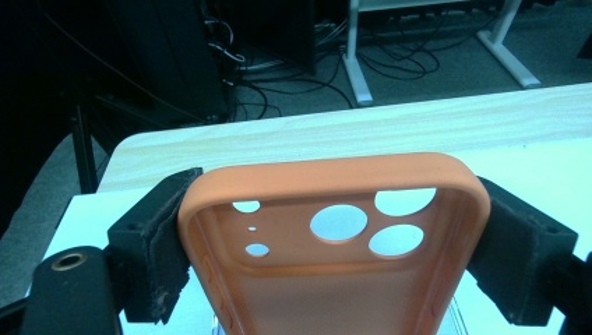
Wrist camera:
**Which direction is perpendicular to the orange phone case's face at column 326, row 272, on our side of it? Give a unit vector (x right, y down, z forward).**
x=-0.02, y=0.55, z=-0.84

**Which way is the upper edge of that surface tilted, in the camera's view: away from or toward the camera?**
Toward.

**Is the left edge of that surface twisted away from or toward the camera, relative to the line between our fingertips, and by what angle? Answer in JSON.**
{"direction": "away", "degrees": 1}

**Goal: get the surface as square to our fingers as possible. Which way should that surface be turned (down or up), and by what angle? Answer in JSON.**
{"turn": "up", "degrees": 16}

